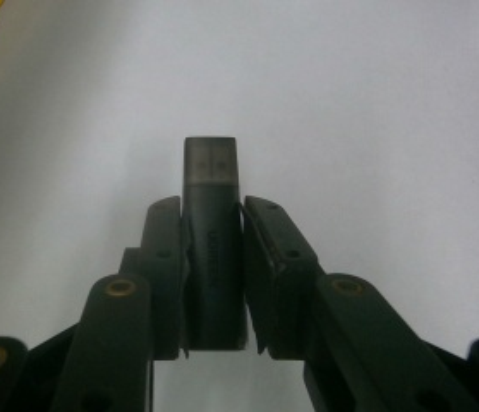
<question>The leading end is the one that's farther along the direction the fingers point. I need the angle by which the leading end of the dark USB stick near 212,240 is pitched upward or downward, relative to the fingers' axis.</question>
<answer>52° upward</answer>
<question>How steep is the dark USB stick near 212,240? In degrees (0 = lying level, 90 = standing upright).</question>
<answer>1°</answer>
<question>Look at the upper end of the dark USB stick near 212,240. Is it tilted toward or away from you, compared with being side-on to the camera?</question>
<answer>away from me</answer>
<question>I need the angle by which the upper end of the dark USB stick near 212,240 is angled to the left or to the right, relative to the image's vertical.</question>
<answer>1° to the left</answer>
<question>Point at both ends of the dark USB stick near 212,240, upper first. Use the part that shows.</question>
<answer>210,137 and 214,349</answer>
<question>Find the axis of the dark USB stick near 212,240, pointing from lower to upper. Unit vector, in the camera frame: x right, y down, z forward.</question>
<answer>[-0.04, -0.94, 0.35]</answer>
